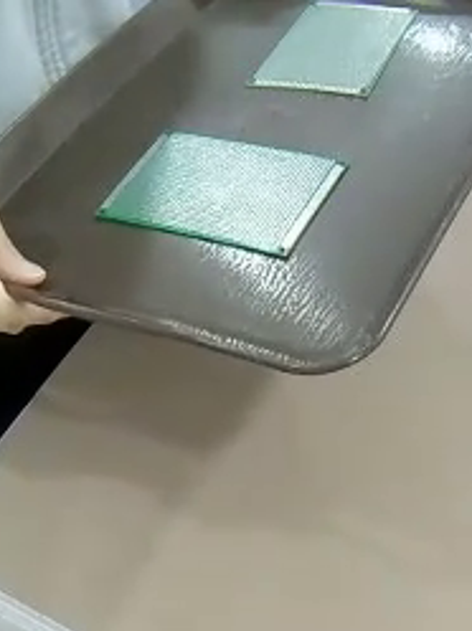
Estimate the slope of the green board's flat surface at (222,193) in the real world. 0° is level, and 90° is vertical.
9°

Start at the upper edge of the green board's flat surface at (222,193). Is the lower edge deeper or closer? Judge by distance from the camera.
closer

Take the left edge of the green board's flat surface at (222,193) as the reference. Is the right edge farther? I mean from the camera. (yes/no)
no

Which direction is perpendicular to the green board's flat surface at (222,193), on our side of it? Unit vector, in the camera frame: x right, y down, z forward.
[-0.20, -0.66, -0.72]

